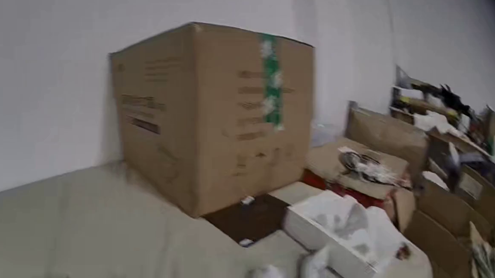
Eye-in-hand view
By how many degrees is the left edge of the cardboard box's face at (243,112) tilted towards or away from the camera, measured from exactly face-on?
Towards the camera by 46 deg
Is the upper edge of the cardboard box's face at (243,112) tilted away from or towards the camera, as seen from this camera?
Towards the camera
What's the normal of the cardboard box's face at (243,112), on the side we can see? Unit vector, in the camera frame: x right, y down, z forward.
x=0.71, y=0.23, z=-0.66
